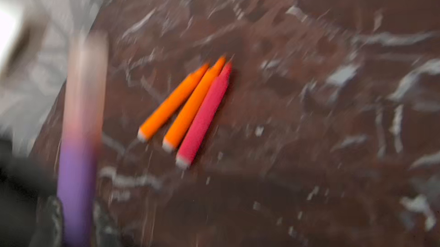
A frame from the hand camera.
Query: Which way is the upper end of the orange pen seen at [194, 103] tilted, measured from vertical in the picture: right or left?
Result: Right.
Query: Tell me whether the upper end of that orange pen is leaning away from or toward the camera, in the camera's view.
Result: Away.
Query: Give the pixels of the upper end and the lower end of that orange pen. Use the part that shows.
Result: [223, 56] and [165, 150]
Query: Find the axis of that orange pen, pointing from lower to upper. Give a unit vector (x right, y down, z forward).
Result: (0.52, -0.84, 0.19)
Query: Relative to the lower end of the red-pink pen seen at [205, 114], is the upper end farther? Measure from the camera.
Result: Yes.
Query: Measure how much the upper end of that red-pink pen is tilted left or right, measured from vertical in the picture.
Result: 26° right.
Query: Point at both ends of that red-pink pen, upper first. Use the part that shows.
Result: [231, 62] and [180, 167]
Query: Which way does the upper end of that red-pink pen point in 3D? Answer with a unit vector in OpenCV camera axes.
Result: (0.43, -0.86, 0.28)
